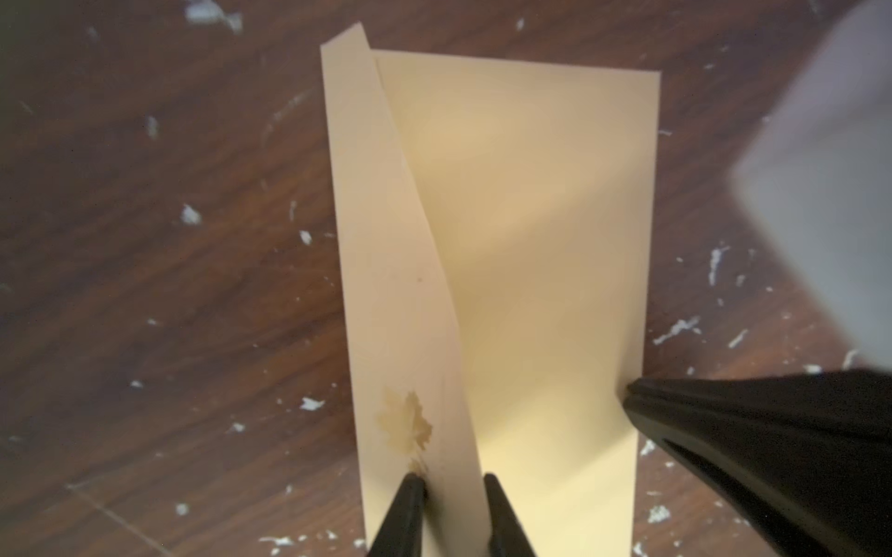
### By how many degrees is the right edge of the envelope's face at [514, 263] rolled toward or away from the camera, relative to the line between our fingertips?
9 deg away from the camera

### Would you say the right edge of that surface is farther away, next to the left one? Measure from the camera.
yes

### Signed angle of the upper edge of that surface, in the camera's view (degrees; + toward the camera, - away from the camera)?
4

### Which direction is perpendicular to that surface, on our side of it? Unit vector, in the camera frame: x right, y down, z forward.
x=0.16, y=0.10, z=-0.98

